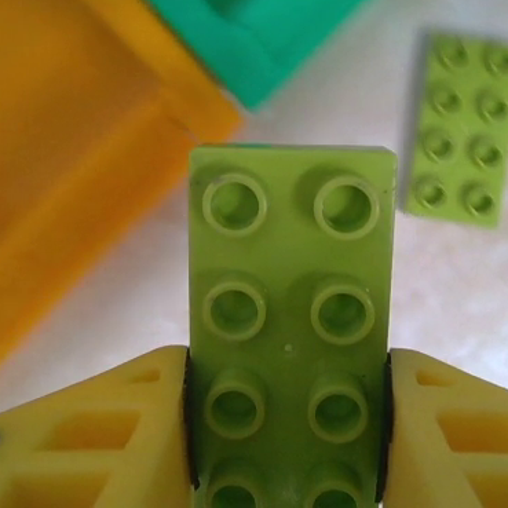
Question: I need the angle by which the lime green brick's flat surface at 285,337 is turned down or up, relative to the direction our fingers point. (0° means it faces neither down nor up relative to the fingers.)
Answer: 23 degrees up.

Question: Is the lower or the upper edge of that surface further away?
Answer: Lower.

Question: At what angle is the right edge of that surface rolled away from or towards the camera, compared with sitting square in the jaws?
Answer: 2 degrees towards.

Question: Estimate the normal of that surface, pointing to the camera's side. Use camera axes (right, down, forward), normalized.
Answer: [-0.09, 0.18, -0.98]

